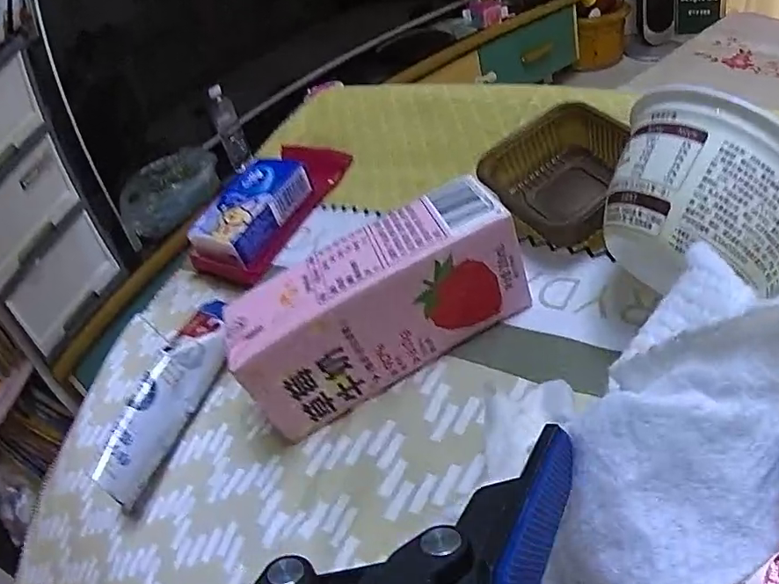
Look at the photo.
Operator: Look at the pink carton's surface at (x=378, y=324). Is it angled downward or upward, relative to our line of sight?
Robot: Down
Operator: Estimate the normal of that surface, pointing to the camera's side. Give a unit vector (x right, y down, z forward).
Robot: [0.26, 0.48, -0.84]
